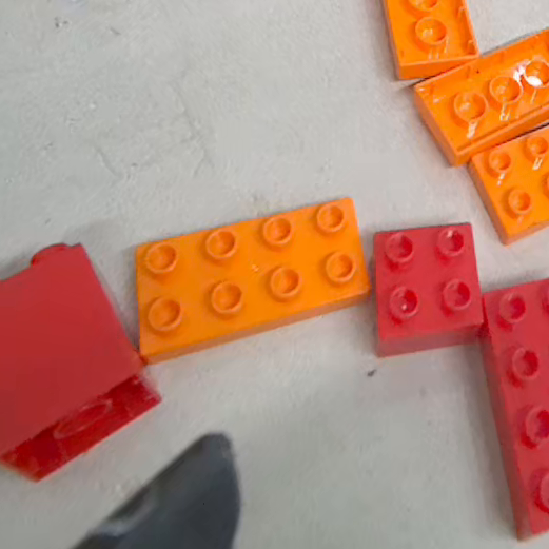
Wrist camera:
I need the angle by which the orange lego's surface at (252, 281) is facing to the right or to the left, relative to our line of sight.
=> 6° left.
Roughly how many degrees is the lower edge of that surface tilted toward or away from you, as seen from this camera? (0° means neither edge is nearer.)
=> 22° toward.
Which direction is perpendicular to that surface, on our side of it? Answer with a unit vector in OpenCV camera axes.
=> [-0.08, -0.37, -0.92]
